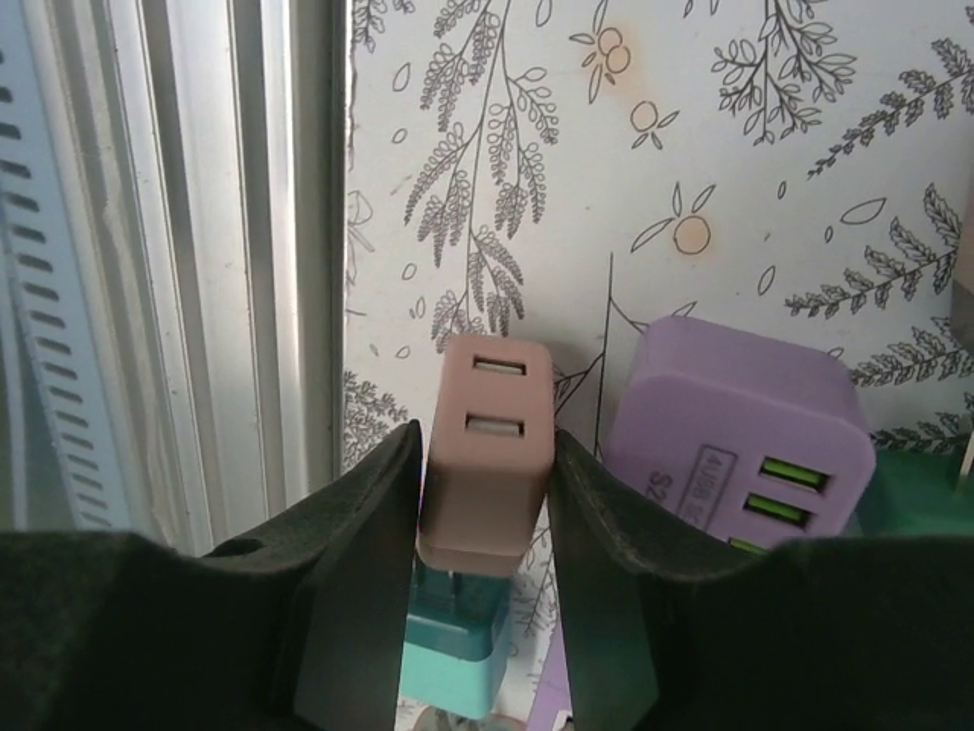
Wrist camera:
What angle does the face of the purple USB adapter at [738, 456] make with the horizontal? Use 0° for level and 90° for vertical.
1 degree.
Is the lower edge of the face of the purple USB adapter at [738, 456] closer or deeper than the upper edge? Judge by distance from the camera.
Deeper.
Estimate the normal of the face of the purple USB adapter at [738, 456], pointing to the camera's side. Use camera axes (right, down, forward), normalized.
[-0.35, 0.39, -0.85]
